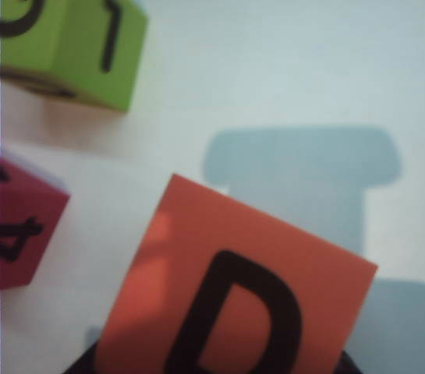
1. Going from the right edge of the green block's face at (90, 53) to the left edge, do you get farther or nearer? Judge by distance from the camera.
Nearer.
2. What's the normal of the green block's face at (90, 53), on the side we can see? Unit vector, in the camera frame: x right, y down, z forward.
(0.91, 0.19, -0.36)
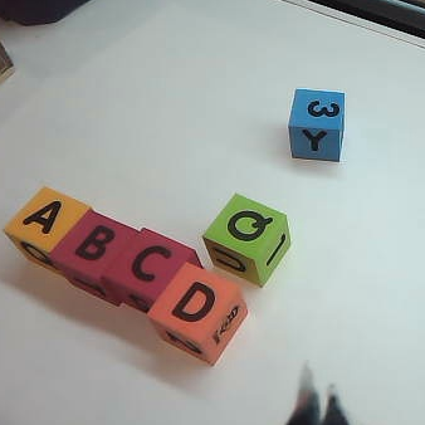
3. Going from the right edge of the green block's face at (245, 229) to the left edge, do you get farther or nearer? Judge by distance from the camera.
Farther.
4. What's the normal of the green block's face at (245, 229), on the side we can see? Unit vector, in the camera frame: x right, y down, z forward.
(-0.18, -0.55, -0.81)
